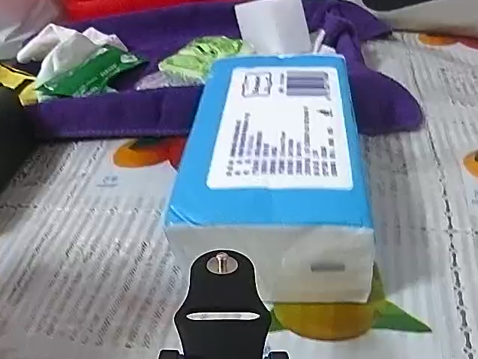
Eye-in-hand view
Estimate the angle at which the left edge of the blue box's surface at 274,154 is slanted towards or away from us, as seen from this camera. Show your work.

Normal (right, down, forward): (-0.10, -0.75, -0.65)
Result: 5 deg away.

